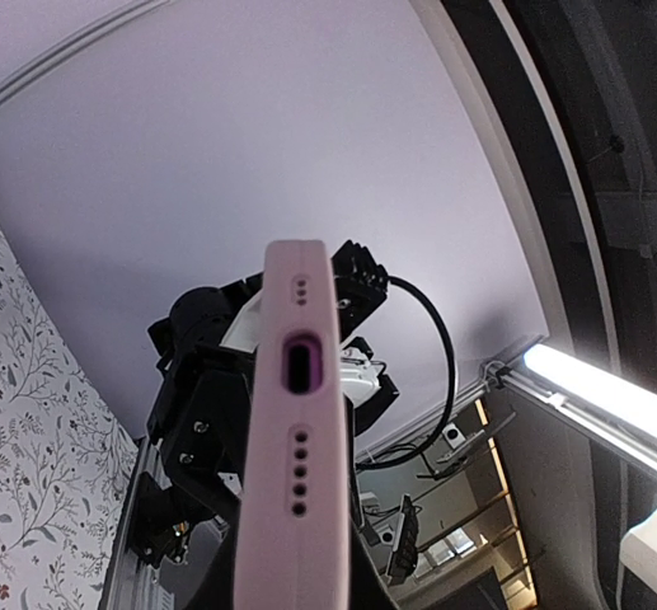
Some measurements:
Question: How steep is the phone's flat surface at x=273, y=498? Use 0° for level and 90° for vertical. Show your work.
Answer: Normal (right, down, forward): x=0.08, y=-0.64, z=-0.76
Up: x=0.86, y=-0.50, z=0.13
Result: 73°

